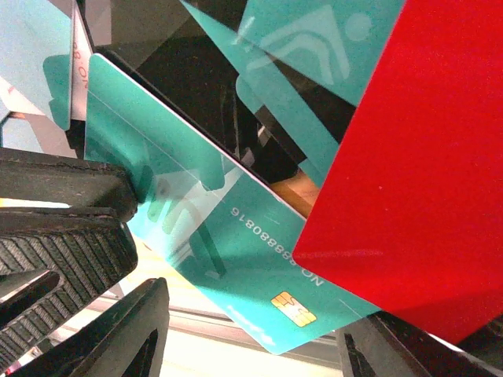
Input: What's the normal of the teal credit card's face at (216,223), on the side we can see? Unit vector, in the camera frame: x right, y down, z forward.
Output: x=-0.46, y=0.50, z=-0.73
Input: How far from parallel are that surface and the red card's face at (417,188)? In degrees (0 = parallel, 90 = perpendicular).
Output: 1 degree.
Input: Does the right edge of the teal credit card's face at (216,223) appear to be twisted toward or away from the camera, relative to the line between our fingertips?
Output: Toward the camera.
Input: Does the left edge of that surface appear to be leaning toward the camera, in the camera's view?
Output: No.
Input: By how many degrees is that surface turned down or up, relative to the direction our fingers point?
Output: 8 degrees down.
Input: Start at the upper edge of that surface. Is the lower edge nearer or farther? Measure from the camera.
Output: Farther.
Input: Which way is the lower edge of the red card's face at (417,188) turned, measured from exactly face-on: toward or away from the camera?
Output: Away from the camera.
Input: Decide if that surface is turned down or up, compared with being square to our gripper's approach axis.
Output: Down.
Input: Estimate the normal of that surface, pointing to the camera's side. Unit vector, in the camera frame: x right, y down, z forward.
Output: x=-0.45, y=0.51, z=-0.74
